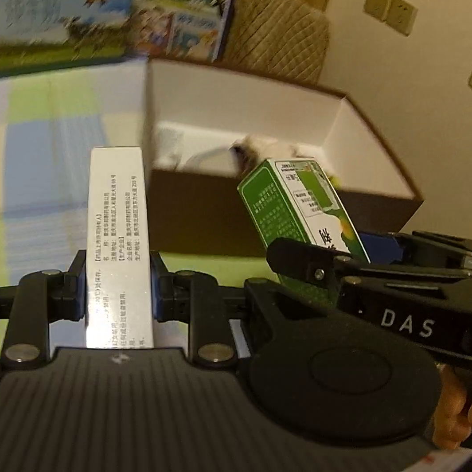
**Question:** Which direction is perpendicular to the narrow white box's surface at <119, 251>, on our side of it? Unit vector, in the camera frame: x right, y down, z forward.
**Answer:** [0.27, -0.42, -0.86]

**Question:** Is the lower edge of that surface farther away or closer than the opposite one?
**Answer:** Closer

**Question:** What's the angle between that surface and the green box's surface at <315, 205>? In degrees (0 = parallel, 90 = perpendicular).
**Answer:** 19 deg

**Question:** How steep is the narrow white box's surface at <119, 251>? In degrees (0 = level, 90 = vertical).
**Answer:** 13 deg

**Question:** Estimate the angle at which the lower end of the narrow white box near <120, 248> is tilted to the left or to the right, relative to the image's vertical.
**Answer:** 1 deg to the right

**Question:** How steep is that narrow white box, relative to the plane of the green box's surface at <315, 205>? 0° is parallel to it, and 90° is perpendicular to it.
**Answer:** 1 deg

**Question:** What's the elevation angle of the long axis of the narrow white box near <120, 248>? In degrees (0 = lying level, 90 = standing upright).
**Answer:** 10 deg

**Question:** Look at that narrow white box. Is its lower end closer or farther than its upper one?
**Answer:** Closer

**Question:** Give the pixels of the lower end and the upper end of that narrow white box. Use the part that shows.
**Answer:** <122, 348> and <117, 147>

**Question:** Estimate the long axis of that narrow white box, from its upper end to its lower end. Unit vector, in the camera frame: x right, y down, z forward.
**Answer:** [0.19, 0.90, -0.38]

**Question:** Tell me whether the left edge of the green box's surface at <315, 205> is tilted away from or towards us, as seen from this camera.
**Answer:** Towards us

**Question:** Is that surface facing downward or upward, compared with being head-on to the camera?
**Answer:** Upward

